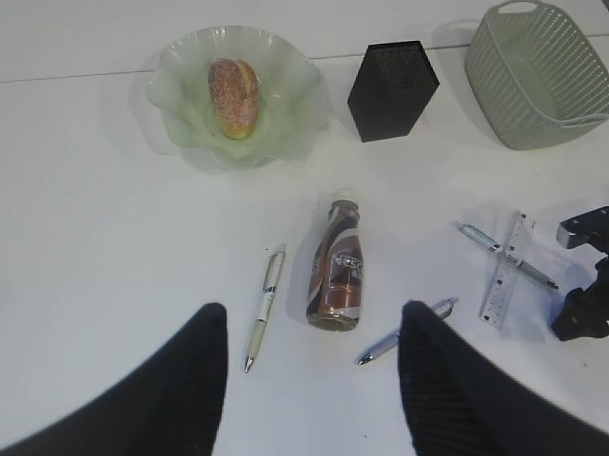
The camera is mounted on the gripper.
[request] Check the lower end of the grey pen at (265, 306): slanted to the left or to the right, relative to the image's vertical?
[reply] to the left
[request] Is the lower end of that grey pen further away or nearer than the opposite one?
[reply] nearer
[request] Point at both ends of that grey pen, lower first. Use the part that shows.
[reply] (248, 373) and (281, 243)
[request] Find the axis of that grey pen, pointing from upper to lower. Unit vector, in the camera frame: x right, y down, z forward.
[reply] x=-0.21, y=0.88, z=-0.43
